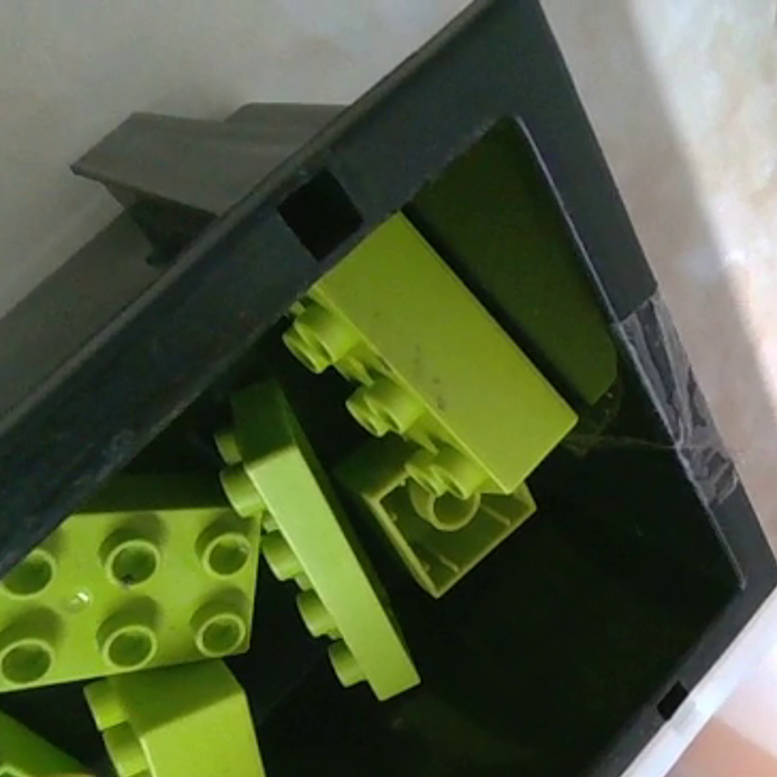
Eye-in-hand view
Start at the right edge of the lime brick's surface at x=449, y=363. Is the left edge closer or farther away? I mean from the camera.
closer
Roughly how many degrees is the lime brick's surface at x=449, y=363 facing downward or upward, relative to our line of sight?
up by 4°
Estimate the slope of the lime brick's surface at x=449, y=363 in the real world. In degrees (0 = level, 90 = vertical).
24°
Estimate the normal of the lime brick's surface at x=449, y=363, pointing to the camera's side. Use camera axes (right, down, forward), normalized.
(0.23, -0.05, -0.97)
